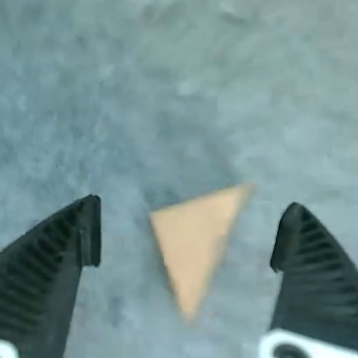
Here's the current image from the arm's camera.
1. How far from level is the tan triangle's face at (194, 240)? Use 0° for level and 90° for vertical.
1°
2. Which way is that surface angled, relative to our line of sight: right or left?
right
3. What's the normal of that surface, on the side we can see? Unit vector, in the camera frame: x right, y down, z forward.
(0.11, -0.06, -0.99)
